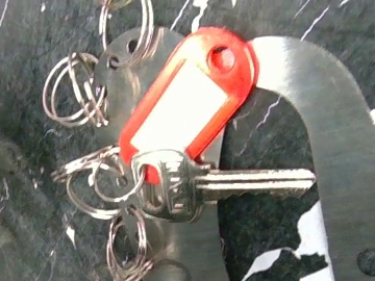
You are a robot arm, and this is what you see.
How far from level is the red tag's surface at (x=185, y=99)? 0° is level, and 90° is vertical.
12 deg
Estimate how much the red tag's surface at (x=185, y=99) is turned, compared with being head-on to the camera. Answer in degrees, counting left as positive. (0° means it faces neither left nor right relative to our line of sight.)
19
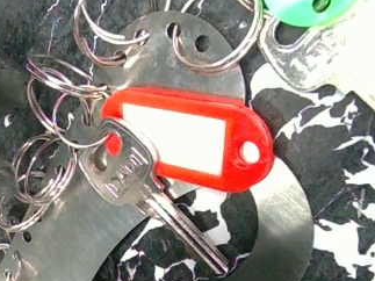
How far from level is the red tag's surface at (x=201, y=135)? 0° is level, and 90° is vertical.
3 deg
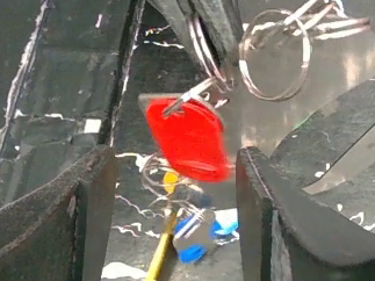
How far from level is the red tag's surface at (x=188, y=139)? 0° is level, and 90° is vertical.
63 deg
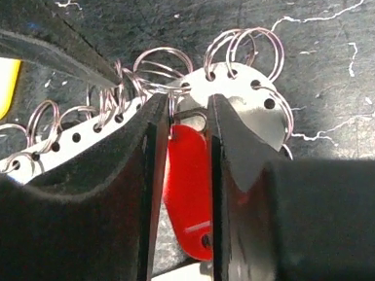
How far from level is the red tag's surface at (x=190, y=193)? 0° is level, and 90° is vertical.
2 deg
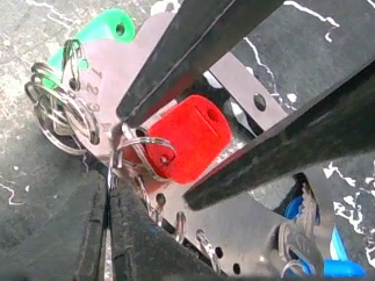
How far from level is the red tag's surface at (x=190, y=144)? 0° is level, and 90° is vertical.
6 deg
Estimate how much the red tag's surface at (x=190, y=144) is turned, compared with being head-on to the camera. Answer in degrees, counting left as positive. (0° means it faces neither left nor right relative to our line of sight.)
-26
